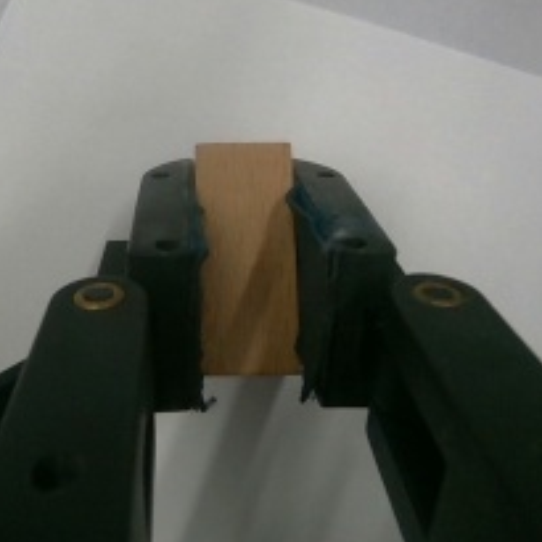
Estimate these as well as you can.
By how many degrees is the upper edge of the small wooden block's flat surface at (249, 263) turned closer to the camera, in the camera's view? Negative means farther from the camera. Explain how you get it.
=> Normal (right, down, forward): x=0.07, y=0.03, z=-1.00
Result: 1
